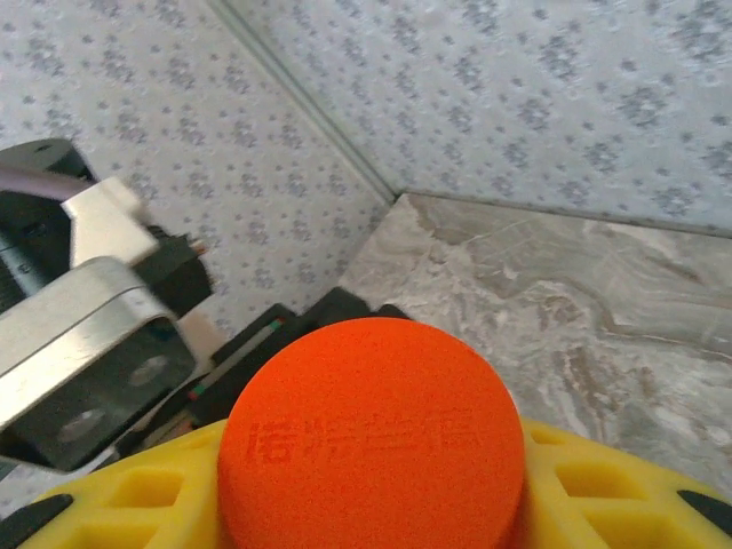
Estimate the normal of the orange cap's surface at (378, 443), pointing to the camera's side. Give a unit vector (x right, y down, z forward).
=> [-0.08, -0.63, -0.77]
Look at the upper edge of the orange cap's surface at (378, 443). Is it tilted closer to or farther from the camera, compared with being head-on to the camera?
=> Farther from the camera
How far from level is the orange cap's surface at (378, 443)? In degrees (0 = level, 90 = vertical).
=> 33 degrees
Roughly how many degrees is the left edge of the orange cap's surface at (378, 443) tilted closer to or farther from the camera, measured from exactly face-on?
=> 4 degrees farther from the camera
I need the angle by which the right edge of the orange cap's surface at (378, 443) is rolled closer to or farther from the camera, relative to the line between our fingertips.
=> 4 degrees closer to the camera
